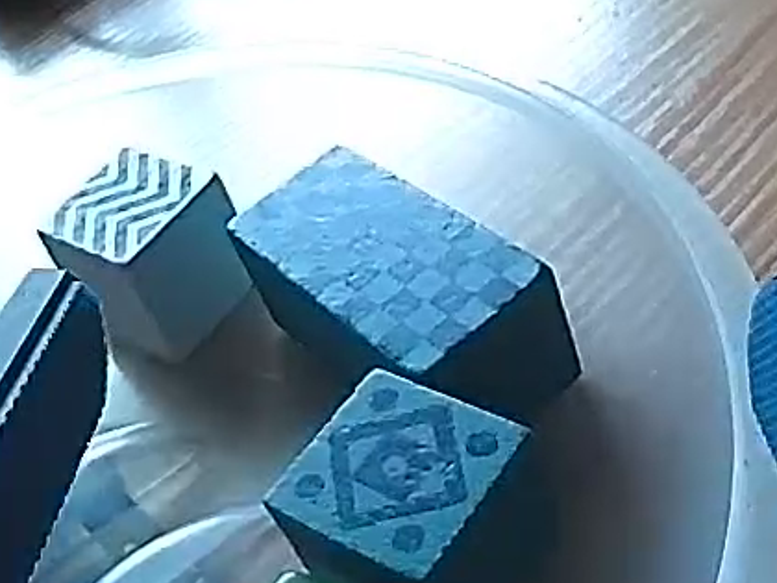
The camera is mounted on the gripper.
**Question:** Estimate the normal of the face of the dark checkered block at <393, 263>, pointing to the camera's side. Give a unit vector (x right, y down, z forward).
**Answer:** (-0.27, -0.66, -0.70)

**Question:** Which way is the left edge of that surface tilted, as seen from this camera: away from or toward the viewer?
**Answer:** away

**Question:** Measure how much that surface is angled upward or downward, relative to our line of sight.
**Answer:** up by 45°

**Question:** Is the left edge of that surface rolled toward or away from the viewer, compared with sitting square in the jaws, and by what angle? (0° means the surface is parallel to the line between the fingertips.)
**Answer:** away by 14°

